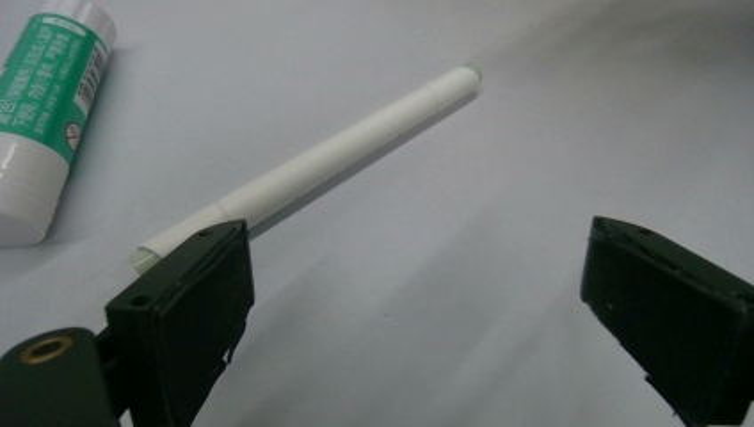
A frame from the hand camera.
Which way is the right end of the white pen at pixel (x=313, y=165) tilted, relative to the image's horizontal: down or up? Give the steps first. Ends: right (x=481, y=74); left (x=131, y=264)
Result: up
